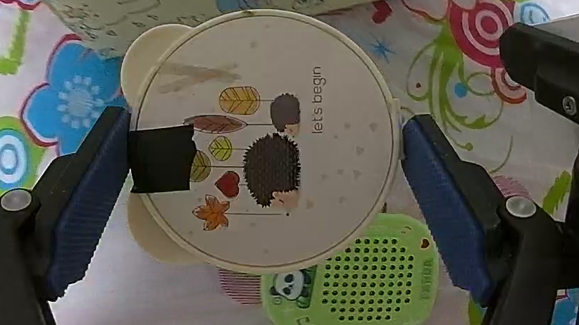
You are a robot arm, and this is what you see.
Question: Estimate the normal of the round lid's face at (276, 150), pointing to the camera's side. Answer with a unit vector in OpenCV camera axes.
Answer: [0.06, 0.06, -1.00]

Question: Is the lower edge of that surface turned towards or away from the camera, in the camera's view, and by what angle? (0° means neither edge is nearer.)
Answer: 2° away.

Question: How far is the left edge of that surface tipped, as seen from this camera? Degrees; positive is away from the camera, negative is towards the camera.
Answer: -2

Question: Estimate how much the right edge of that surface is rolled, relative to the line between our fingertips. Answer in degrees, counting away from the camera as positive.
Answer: -1

